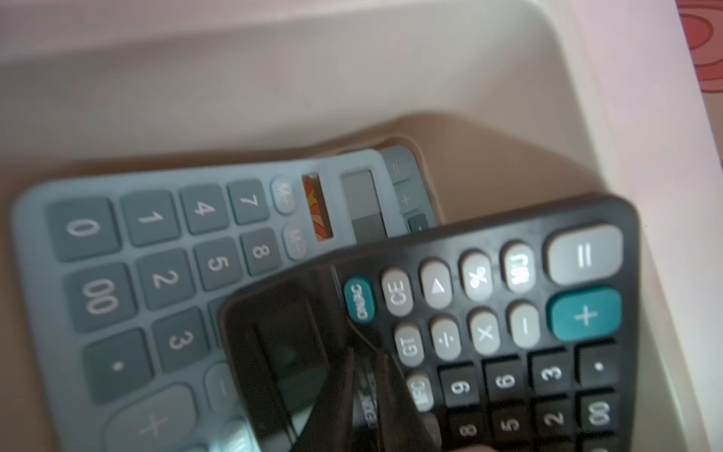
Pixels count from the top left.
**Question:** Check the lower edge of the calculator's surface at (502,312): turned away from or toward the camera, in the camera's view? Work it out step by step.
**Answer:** Normal (right, down, forward): [-0.05, 0.19, -0.98]
Result: away

